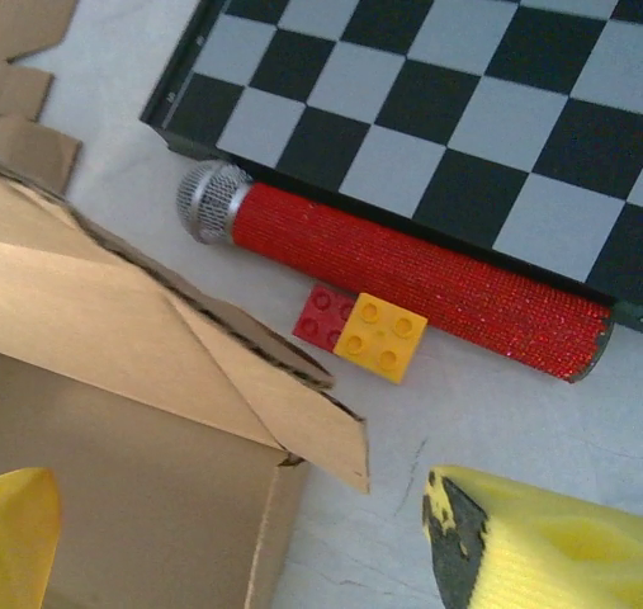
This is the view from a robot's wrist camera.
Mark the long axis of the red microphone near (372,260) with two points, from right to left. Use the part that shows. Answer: (604,347) and (179,188)
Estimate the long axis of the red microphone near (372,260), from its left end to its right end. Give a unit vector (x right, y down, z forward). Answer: (0.90, 0.39, -0.18)
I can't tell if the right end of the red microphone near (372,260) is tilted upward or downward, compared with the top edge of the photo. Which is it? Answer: down
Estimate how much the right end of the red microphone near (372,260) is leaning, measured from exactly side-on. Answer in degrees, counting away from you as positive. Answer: -9
